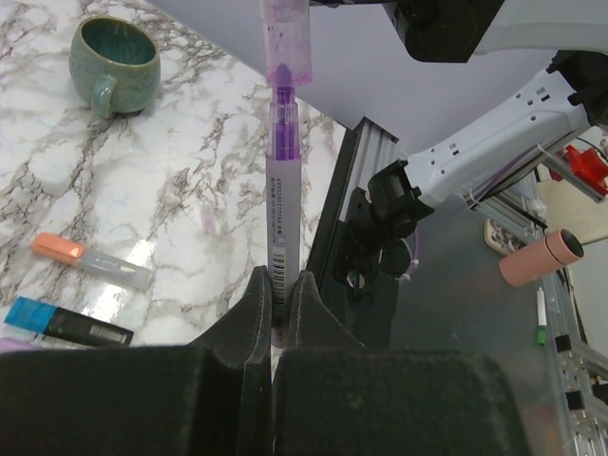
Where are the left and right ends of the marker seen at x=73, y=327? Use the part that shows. x=9, y=310 and x=130, y=342
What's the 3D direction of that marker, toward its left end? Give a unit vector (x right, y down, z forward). [-0.86, -0.37, -0.34]
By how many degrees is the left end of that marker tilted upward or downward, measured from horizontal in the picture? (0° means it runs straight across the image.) 15 degrees upward
